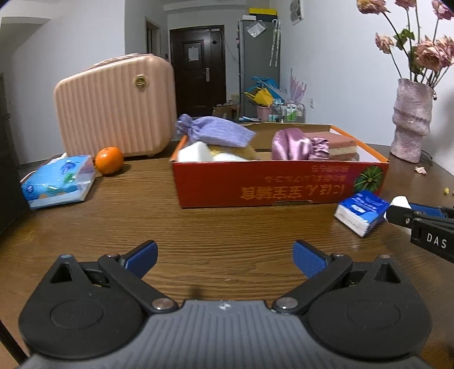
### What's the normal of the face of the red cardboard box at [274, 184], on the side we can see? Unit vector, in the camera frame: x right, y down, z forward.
x=0.01, y=0.54, z=-0.84

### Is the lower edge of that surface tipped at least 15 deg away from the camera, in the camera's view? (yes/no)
Yes.

